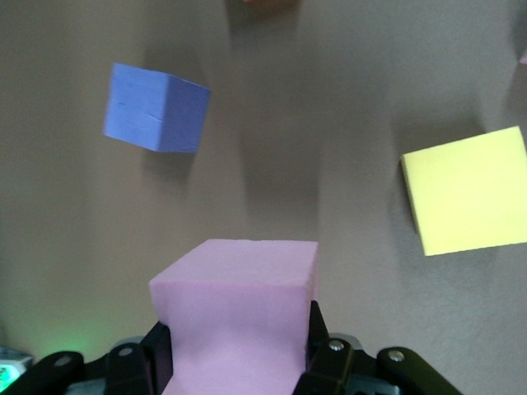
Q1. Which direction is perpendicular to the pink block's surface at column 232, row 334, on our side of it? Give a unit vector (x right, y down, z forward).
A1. [-0.20, 0.16, -0.97]

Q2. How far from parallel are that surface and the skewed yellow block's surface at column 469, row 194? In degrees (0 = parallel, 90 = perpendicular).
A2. 11 degrees

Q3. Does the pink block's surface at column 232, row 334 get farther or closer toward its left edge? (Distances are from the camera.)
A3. farther

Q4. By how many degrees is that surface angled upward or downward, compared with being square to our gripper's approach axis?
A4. 3 degrees down

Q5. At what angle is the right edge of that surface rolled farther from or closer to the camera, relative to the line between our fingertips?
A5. 11 degrees closer

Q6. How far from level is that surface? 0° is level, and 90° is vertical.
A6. 11 degrees

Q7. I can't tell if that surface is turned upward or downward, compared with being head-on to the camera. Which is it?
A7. down

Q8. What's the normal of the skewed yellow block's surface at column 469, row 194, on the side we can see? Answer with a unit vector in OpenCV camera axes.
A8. [-0.36, 0.08, -0.93]

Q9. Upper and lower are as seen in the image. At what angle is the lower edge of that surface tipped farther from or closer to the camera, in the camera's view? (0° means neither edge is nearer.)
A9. 5 degrees farther

